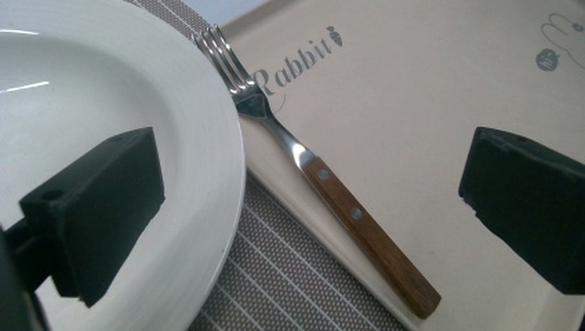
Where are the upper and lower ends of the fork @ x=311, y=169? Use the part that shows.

x=197, y=34 and x=432, y=312

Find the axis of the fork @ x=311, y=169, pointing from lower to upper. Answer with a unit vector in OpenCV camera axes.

x=-0.61, y=-0.74, z=0.29

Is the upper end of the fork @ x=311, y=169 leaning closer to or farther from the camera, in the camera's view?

Farther

